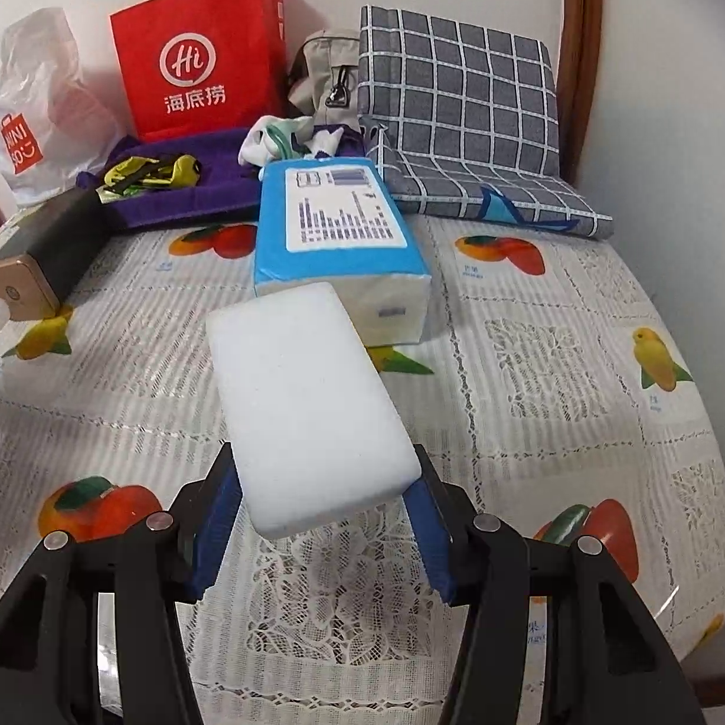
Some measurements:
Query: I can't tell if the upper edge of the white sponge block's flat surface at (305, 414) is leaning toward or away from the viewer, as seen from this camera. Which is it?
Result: Away
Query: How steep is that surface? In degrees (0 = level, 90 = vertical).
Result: 10°
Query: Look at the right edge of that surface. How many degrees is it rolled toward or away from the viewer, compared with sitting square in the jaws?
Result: 4° toward
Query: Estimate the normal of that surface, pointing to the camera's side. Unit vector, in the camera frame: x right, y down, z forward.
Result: x=0.03, y=-0.48, z=-0.88
